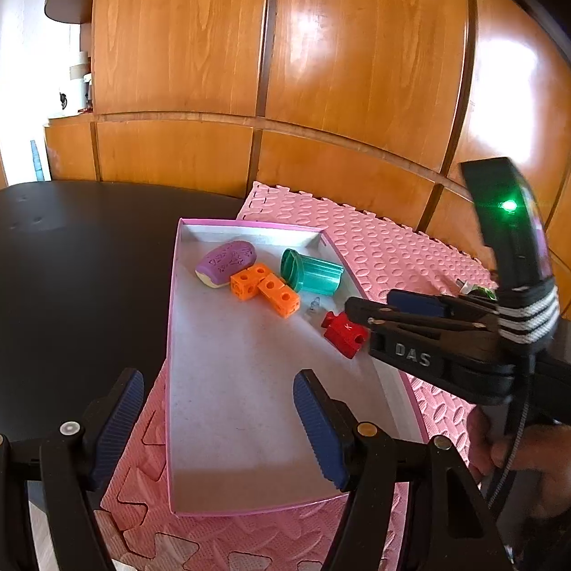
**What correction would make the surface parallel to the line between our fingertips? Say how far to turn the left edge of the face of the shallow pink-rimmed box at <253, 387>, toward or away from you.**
Turn it away from me by 4°.

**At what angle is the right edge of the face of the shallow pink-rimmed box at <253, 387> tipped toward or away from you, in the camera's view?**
Away from me by 12°.

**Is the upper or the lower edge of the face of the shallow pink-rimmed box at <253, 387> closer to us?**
The lower edge.

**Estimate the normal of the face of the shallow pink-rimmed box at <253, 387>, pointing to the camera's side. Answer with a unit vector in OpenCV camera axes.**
x=0.25, y=-0.73, z=-0.63

